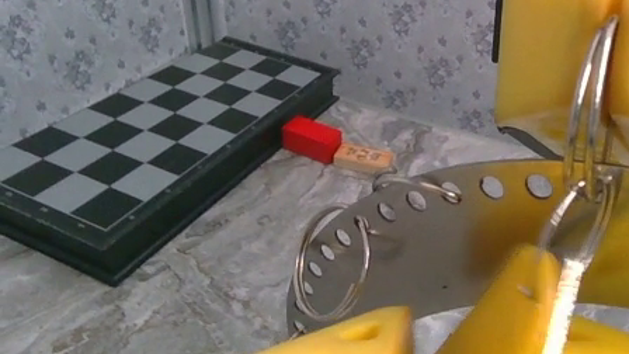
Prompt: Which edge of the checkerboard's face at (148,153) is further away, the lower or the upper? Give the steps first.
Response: Normal (right, down, forward): x=-0.02, y=-0.78, z=-0.63
Result: The upper edge

